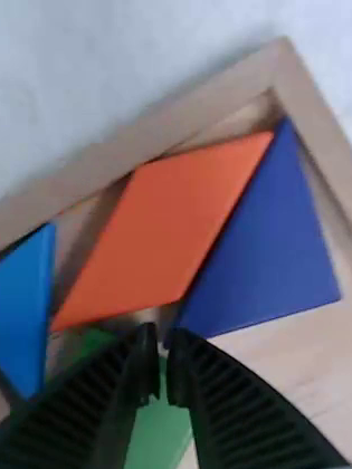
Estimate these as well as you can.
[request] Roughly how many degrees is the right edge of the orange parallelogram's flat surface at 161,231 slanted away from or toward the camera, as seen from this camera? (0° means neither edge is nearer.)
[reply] toward by 2 deg
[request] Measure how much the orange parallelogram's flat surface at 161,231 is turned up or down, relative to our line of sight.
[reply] down by 4 deg
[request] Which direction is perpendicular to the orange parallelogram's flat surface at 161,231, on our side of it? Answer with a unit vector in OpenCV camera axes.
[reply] [-0.01, 0.07, -1.00]
